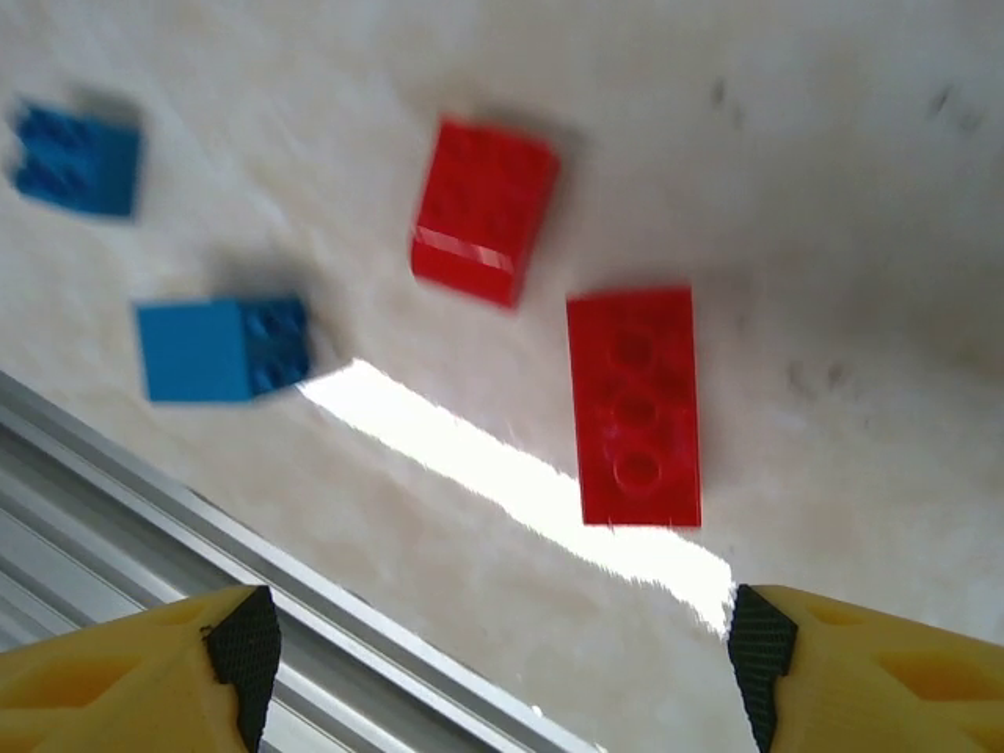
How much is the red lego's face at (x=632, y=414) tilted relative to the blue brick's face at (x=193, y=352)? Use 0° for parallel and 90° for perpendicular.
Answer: 2 degrees
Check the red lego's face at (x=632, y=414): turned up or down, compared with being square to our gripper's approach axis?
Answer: Up
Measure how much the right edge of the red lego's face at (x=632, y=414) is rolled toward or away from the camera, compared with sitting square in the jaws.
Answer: 14 degrees toward the camera
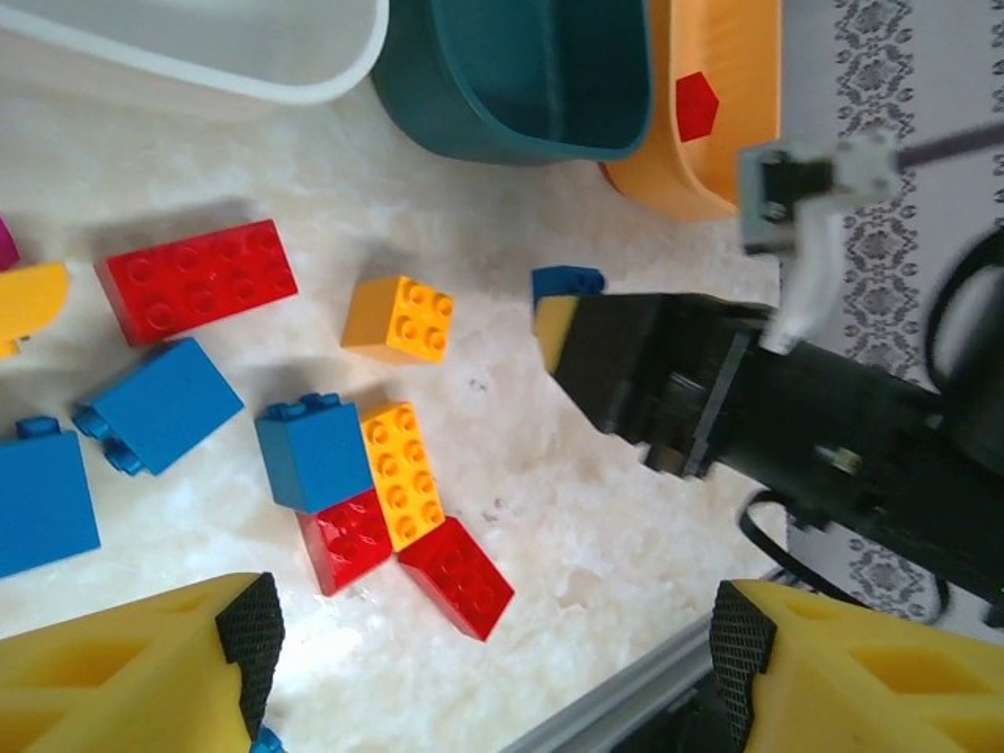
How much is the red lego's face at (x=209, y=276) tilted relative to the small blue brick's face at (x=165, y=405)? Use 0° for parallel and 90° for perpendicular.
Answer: 0 degrees
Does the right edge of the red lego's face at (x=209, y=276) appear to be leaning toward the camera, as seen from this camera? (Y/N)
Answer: N
